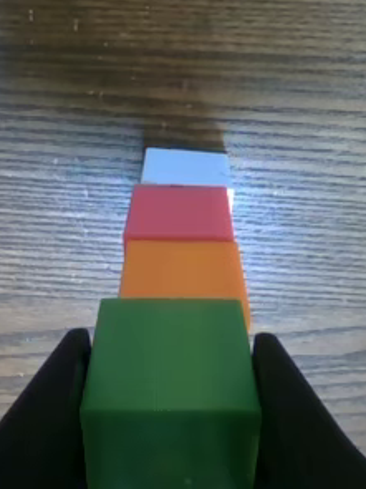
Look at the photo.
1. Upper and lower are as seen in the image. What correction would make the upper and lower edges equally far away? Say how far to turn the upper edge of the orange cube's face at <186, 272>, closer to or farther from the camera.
turn it closer to the camera by 50 deg
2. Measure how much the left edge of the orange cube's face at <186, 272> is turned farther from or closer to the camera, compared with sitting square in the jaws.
farther by 1 deg
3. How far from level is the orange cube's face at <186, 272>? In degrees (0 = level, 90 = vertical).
83 deg
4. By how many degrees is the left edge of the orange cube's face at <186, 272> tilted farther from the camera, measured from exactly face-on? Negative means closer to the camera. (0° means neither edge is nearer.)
-1
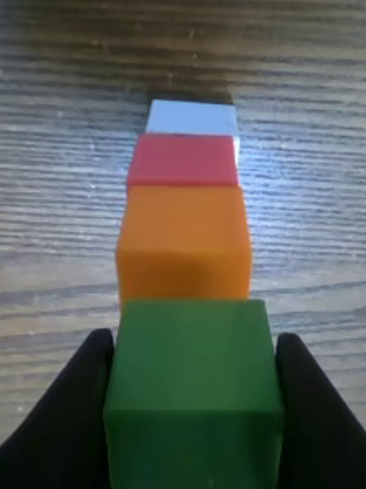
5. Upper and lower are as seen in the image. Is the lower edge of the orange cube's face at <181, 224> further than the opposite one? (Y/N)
N
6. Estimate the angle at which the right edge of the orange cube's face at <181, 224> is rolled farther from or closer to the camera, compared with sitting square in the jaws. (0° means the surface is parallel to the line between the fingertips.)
farther by 1 deg
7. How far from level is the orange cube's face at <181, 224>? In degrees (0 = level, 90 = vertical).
76 deg
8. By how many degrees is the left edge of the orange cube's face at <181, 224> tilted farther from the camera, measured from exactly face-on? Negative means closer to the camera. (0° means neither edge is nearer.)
-2
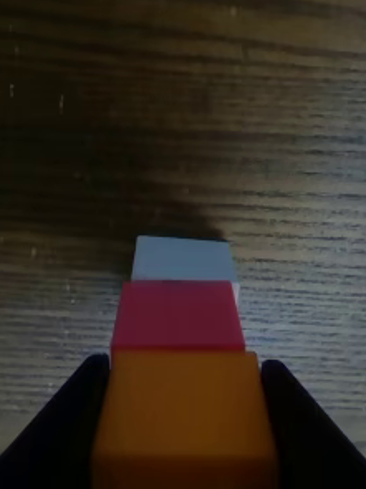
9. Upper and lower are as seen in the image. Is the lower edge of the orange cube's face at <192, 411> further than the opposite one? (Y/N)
N
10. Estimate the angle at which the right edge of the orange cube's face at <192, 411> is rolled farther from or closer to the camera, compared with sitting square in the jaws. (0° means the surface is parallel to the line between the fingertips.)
farther by 1 deg
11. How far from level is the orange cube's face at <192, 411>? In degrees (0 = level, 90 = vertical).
87 deg
